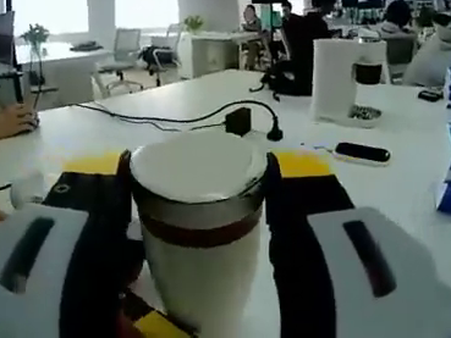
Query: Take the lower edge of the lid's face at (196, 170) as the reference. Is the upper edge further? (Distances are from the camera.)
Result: Yep.
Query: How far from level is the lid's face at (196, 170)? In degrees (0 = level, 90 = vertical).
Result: 7°.
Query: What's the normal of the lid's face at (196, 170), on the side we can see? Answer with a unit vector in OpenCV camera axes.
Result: [0.00, -0.77, -0.64]
